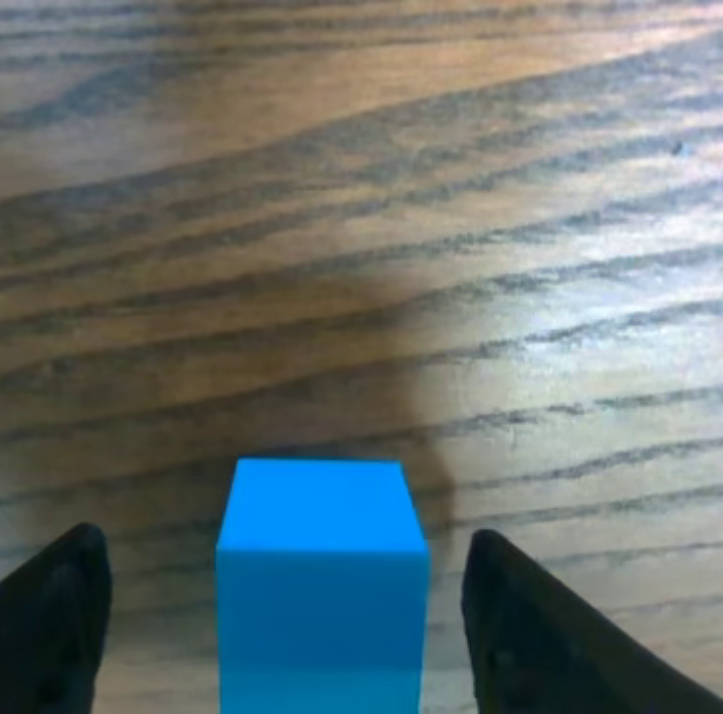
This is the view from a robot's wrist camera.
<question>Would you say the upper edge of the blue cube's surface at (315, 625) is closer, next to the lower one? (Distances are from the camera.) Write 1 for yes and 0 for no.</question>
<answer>1</answer>
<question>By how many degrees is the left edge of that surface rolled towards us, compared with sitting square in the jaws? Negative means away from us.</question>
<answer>0</answer>
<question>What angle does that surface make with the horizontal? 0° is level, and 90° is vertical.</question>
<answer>4 degrees.</answer>
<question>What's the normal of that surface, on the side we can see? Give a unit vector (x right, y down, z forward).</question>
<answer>(0.11, 0.16, -0.98)</answer>
